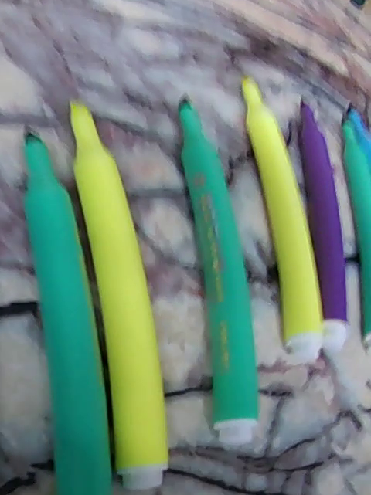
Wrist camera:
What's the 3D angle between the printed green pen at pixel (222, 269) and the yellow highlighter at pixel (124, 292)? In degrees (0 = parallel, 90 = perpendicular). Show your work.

Ends: upper (178, 100); lower (235, 444)
Axis, lower to upper (right, down, forward): (-0.11, -0.88, 0.46)
Other ends: upper (73, 102); lower (144, 488)
Other axis, lower to upper: (-0.22, -0.88, 0.41)
Result: 7°

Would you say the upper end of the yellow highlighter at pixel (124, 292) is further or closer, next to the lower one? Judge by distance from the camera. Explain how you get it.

Ends: upper (73, 102); lower (144, 488)
Axis, lower to upper (right, down, forward): (-0.22, -0.88, 0.41)
Result: further

